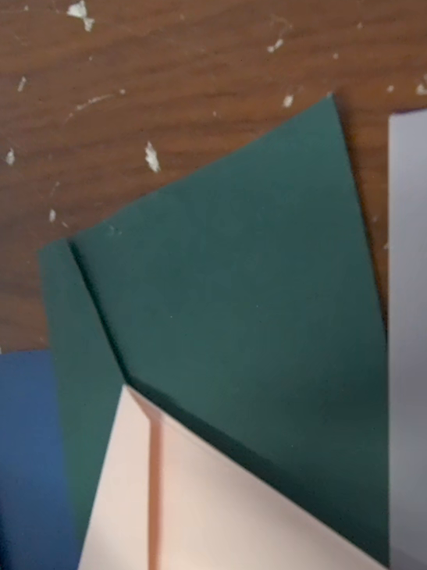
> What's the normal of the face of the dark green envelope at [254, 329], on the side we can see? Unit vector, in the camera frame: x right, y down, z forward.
[-0.58, -0.15, -0.80]
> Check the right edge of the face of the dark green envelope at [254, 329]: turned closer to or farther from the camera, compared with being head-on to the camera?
Closer.
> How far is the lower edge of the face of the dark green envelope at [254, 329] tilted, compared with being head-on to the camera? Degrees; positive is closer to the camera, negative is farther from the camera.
6
